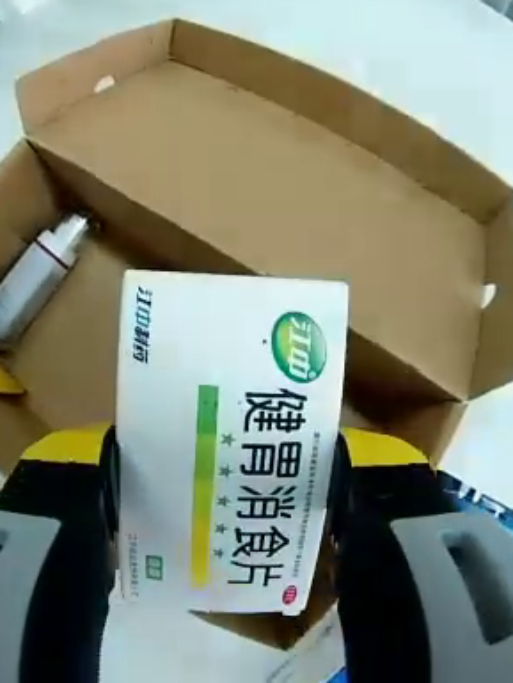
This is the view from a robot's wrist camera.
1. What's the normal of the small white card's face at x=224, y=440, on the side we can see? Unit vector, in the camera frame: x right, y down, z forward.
(0.10, 0.03, -0.99)
